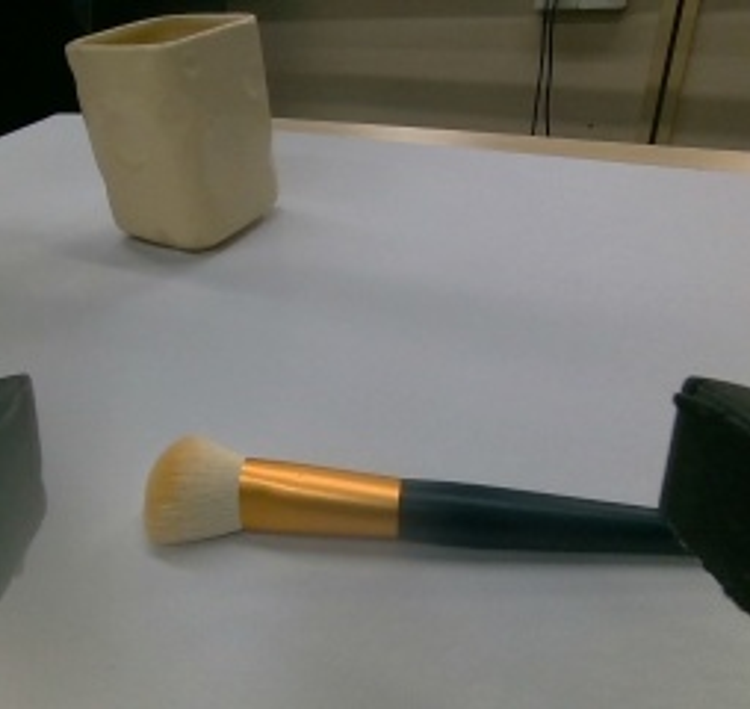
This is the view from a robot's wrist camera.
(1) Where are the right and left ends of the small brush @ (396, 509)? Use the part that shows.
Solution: (682, 537) and (147, 484)
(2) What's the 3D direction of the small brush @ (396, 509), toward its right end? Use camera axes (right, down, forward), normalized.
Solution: [1.00, 0.06, -0.03]
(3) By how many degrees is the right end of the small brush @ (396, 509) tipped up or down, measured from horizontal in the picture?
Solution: down by 6°
